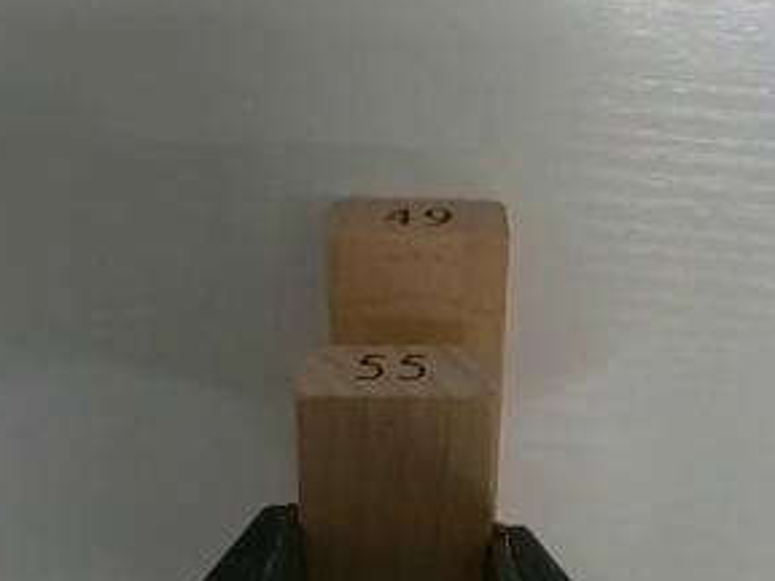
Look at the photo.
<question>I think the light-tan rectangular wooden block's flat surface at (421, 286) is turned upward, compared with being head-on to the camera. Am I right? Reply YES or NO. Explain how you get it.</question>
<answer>Normal (right, down, forward): x=-0.04, y=0.45, z=-0.89
Result: NO</answer>
